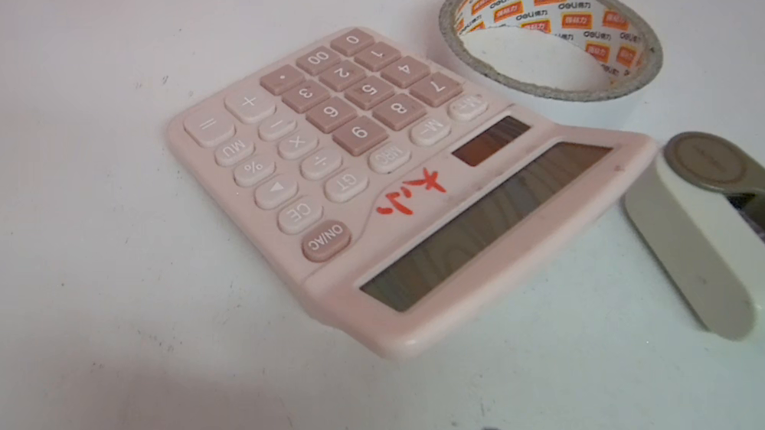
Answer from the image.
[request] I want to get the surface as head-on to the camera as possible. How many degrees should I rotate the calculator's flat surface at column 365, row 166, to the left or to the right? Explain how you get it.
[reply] Normal (right, down, forward): x=0.11, y=-0.66, z=-0.74
Result: Turn it 6° to the left
